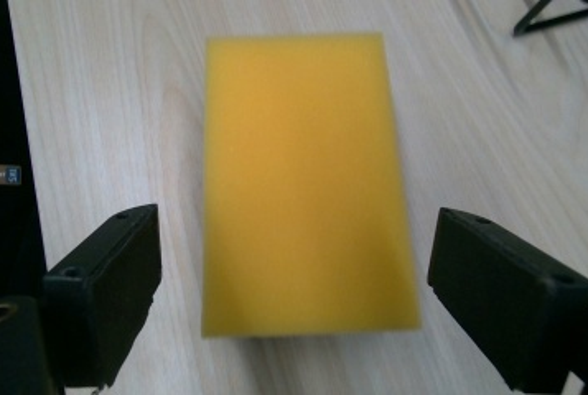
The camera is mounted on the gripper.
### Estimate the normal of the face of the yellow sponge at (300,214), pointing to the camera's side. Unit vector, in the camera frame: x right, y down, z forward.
x=0.08, y=-0.24, z=-0.97

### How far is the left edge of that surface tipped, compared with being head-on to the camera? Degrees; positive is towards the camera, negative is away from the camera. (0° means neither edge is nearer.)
6

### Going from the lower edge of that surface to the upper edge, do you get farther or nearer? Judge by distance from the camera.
Farther

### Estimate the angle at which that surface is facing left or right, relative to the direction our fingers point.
1° left

